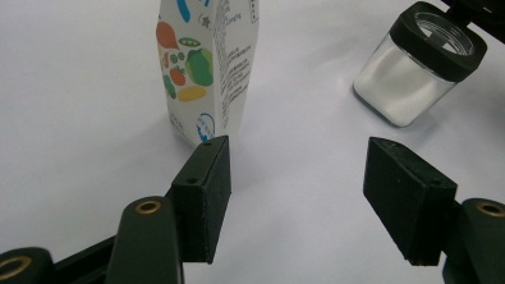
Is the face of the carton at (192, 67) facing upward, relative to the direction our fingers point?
nope
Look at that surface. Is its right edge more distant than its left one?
nope
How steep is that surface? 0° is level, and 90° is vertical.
81°
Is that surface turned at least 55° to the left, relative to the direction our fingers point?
nope
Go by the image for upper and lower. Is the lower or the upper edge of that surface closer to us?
the upper edge
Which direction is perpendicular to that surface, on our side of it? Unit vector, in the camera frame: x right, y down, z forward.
x=-0.57, y=0.44, z=-0.69
